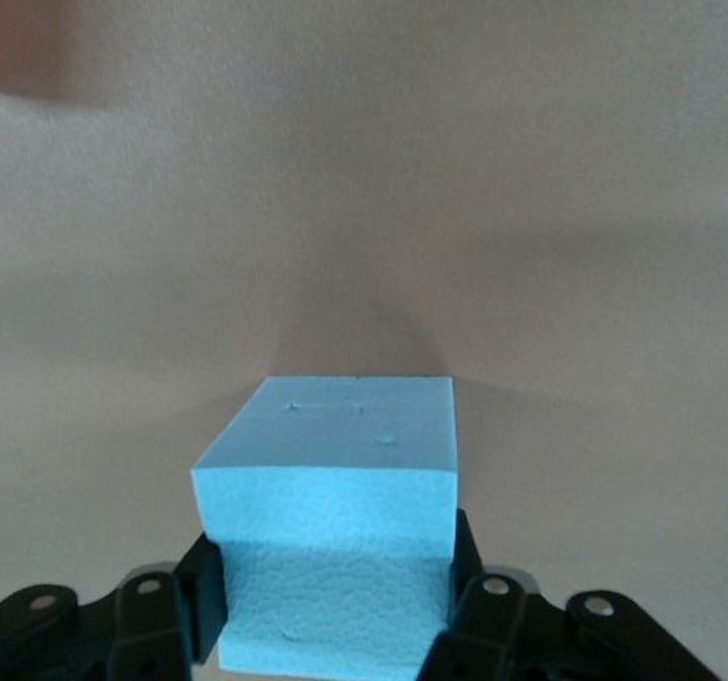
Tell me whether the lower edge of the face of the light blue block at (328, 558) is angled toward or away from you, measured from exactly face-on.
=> away
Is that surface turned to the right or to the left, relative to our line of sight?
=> left
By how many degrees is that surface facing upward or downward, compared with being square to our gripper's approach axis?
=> 9 degrees down
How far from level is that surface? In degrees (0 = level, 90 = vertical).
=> 3 degrees
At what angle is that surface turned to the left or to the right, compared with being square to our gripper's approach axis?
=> 6 degrees left
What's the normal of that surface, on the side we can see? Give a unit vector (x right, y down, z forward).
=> [-0.12, 0.23, -0.97]
